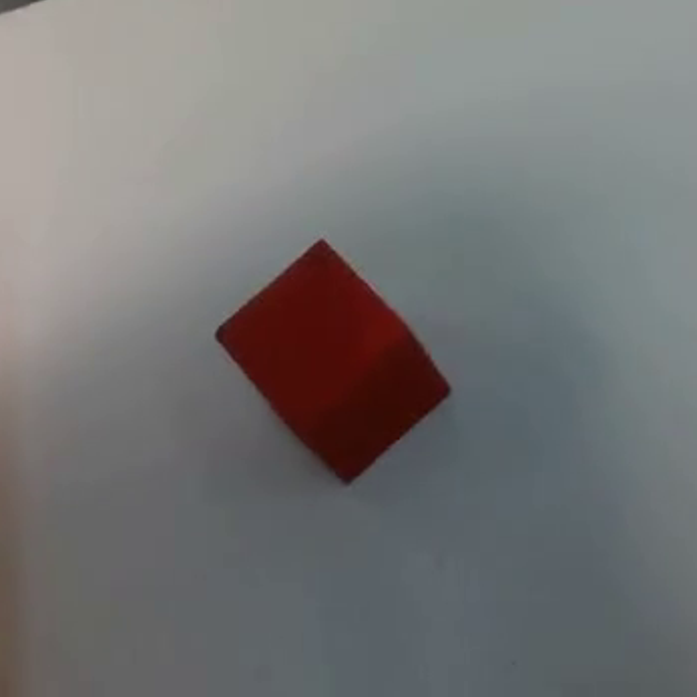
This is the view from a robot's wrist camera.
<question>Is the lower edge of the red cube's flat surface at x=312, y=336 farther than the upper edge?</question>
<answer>No</answer>
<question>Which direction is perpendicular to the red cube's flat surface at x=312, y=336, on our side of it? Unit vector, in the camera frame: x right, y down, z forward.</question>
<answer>(-0.35, -0.44, -0.83)</answer>
